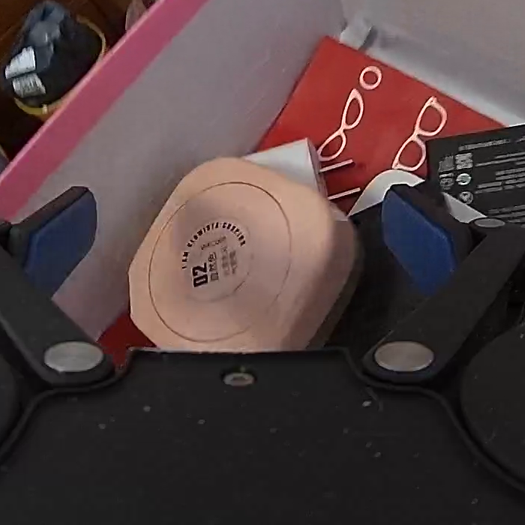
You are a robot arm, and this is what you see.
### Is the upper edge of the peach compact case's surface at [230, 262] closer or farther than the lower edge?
Farther.

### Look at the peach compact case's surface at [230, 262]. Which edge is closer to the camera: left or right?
The right edge.

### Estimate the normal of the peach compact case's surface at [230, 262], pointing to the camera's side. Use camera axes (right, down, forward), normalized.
x=-0.49, y=-0.26, z=-0.83

